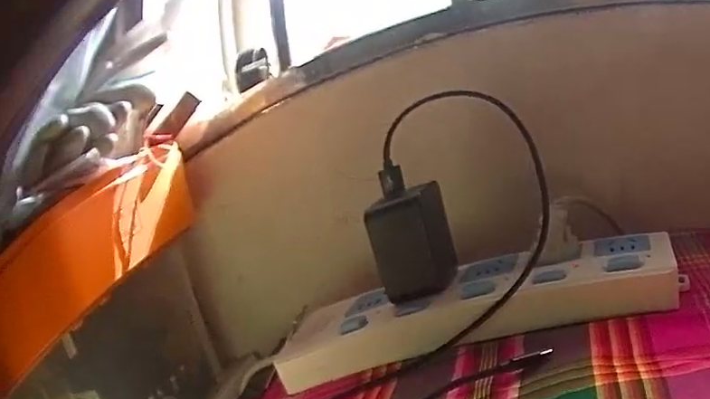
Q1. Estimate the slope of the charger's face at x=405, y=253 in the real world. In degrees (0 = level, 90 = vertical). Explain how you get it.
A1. Normal (right, down, forward): (-0.28, 0.26, -0.92)
Up: (-0.33, -0.94, -0.11)
Result: 87°

